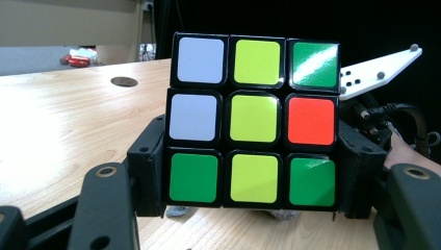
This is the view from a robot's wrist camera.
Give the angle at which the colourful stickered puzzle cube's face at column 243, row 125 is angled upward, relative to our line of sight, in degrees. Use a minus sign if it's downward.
4
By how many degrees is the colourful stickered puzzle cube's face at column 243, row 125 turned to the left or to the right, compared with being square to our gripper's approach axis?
1 degree left.
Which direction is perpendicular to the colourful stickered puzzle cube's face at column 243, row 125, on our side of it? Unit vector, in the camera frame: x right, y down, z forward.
[-0.01, -0.07, -1.00]
